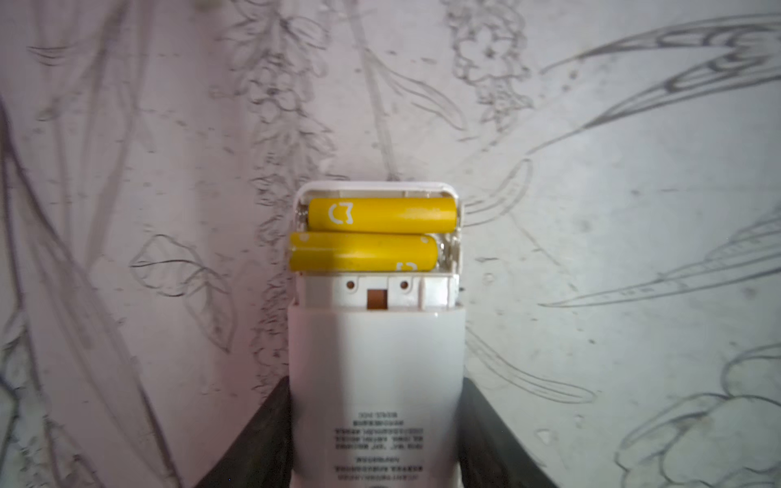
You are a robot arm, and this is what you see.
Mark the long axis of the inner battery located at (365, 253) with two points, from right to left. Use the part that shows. (438, 253) and (289, 252)
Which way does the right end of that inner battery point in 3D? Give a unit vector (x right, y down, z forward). x=0.99, y=0.00, z=0.13
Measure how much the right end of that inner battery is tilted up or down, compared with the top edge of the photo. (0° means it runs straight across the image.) 0 degrees
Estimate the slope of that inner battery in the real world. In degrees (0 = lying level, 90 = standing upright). 15 degrees
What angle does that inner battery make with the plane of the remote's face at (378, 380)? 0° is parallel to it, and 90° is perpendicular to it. 2 degrees
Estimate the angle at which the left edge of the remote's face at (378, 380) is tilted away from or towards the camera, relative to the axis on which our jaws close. towards by 1 degree
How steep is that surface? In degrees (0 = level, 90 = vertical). 14 degrees
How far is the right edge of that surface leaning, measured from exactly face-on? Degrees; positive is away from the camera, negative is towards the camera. 3
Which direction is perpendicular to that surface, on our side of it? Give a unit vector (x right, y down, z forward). x=0.09, y=0.06, z=-0.99
